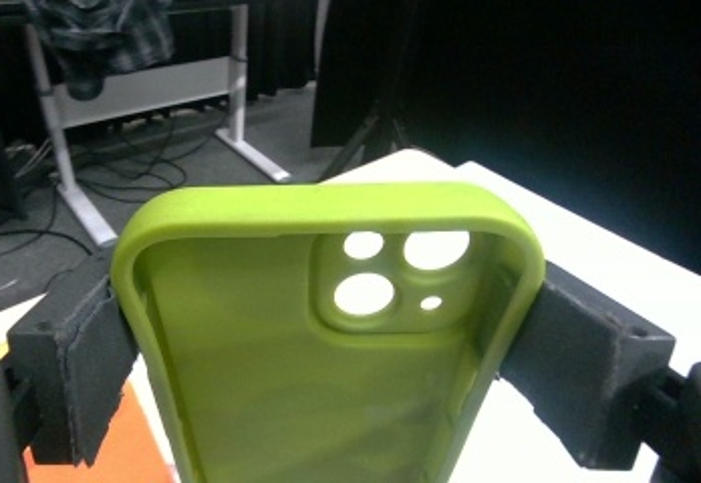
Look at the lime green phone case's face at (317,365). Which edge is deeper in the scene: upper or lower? Lower.
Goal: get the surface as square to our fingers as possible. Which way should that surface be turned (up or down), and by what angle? Turn it up by 12 deg.
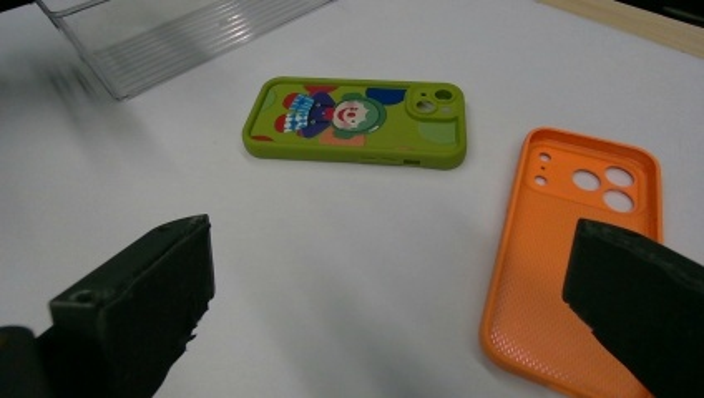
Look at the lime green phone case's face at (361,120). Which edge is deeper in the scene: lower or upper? Upper.
